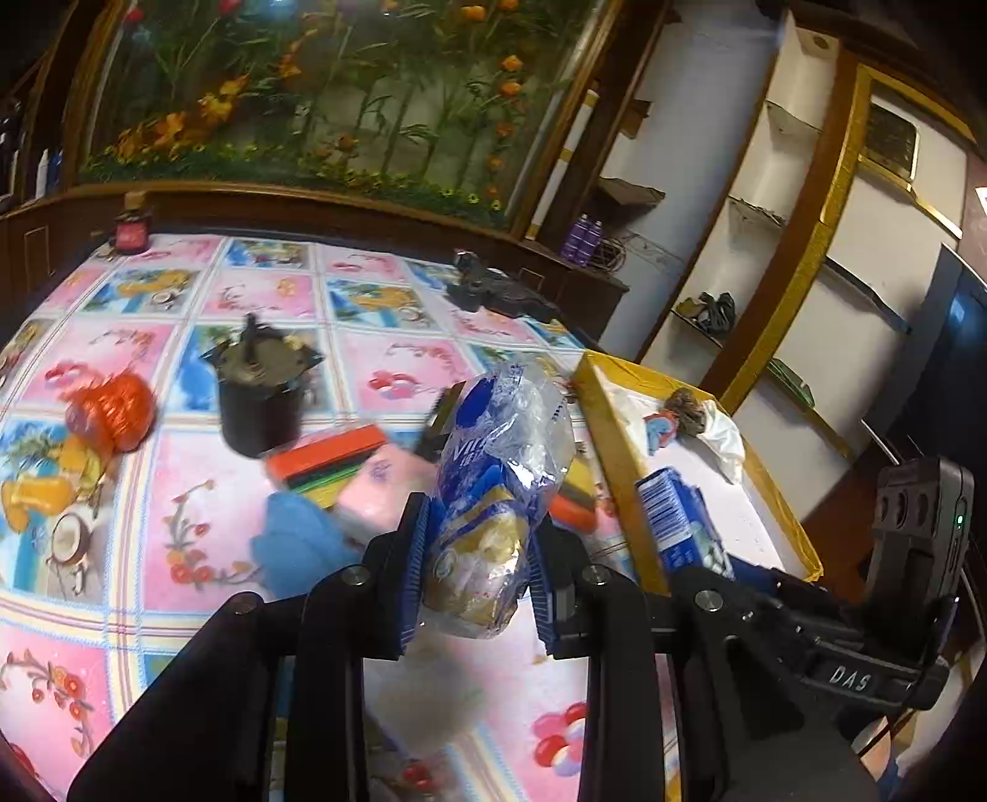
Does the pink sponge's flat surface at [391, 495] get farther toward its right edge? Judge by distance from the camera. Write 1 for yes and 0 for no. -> 1
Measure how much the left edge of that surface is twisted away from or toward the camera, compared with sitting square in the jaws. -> Toward the camera by 14 degrees
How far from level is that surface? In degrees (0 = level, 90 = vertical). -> 5 degrees
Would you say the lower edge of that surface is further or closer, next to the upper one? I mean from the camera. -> Closer
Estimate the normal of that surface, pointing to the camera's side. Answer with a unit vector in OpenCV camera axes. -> [0.29, -0.79, -0.54]
